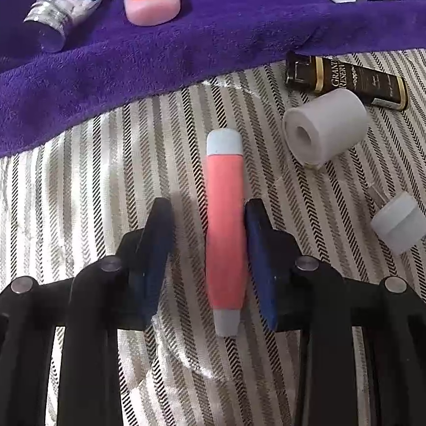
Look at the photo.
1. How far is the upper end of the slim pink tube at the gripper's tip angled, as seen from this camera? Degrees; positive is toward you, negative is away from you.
-3
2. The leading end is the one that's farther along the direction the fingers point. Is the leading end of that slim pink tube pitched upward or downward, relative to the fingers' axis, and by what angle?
up by 52°
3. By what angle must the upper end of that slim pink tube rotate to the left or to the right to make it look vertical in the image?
turn it right by 1°
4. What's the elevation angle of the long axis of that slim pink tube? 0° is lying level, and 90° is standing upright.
6°
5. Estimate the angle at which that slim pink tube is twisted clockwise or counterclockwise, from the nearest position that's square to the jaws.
0°
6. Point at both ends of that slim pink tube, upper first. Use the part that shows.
(223,128) and (225,337)
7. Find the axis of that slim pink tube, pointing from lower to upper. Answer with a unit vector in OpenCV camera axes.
x=-0.01, y=-0.99, z=0.12
